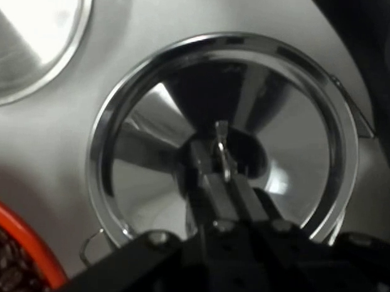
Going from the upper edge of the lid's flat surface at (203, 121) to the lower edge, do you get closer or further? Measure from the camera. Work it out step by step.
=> Normal (right, down, forward): (0.12, 0.22, -0.97)
Result: Further
